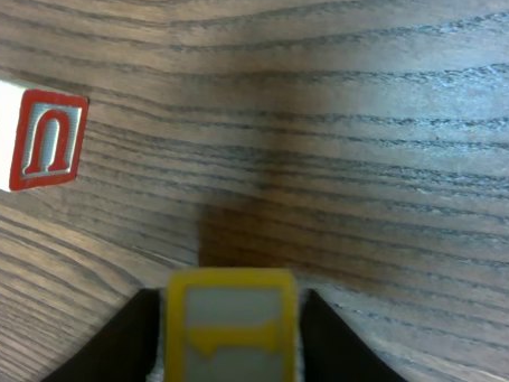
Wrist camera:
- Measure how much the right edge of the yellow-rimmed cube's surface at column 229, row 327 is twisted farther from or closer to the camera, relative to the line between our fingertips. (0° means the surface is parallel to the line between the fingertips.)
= 0°.
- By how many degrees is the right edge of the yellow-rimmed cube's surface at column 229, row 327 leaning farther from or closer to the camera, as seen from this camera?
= Farther from the camera by 2°.
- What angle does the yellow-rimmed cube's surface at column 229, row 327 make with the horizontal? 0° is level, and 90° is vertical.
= 23°.
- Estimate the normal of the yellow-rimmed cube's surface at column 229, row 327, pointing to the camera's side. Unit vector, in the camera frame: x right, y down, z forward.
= x=0.10, y=-0.16, z=-0.98
